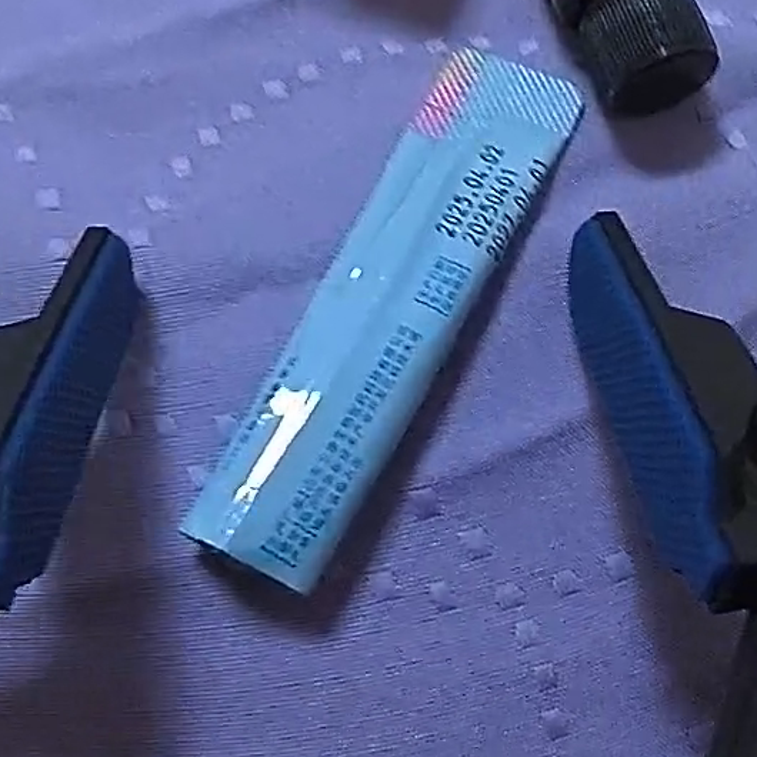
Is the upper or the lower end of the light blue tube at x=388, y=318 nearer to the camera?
Lower.

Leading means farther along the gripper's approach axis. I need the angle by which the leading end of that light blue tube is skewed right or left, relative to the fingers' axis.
32° right.

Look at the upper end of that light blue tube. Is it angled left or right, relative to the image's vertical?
Right.

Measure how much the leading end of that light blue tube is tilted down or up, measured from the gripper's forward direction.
30° up.

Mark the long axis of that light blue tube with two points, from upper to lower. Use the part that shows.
x=526, y=61 and x=238, y=565

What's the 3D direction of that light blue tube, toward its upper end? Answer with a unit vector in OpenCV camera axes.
(0.45, -0.82, 0.34)

